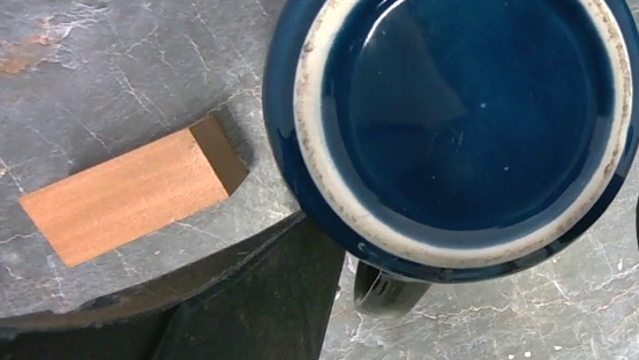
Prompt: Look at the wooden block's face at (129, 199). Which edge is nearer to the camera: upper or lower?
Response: Upper

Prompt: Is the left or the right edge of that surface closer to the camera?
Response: Right

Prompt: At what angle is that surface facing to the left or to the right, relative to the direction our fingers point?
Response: Right by 16°

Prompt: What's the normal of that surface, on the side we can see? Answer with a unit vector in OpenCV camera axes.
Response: x=-0.11, y=0.26, z=-0.96

